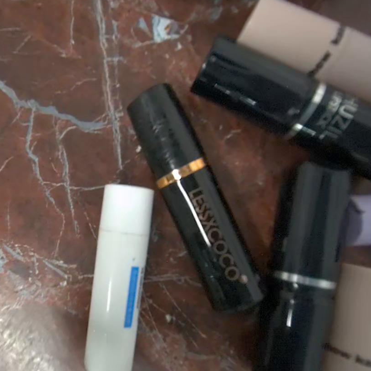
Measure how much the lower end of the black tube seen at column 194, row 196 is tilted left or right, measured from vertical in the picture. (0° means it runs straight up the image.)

23° right

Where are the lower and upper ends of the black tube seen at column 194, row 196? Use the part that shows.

column 243, row 310 and column 148, row 89

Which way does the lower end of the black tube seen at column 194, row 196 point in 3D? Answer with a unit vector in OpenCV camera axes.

(0.41, 0.91, -0.03)

